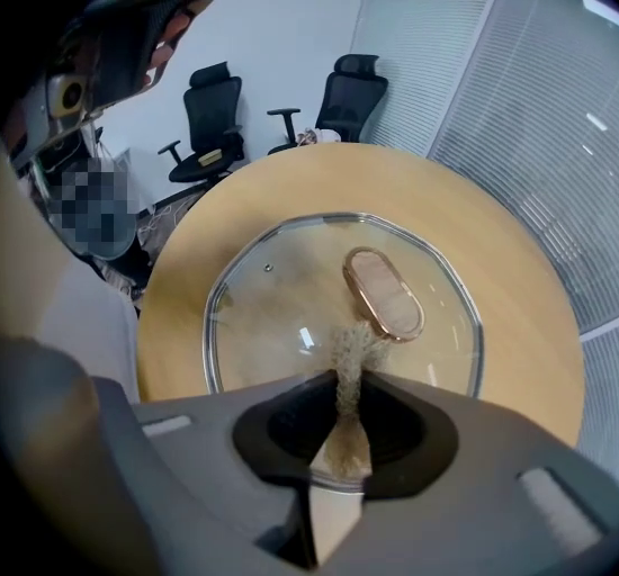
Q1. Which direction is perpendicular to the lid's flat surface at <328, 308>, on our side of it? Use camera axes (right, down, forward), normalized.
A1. x=-0.04, y=-0.45, z=-0.89

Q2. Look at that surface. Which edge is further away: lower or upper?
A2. The upper edge.

